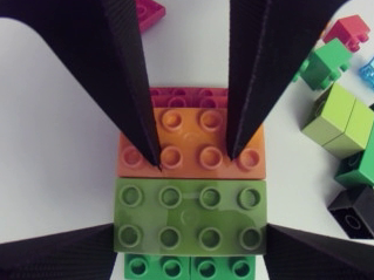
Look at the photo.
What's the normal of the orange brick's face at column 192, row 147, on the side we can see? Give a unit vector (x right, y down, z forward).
(-0.03, -0.25, -0.97)

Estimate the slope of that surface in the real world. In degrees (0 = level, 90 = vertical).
4°.

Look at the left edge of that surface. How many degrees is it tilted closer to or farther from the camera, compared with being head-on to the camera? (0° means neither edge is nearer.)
Farther by 1°.

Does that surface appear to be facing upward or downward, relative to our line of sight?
Up.

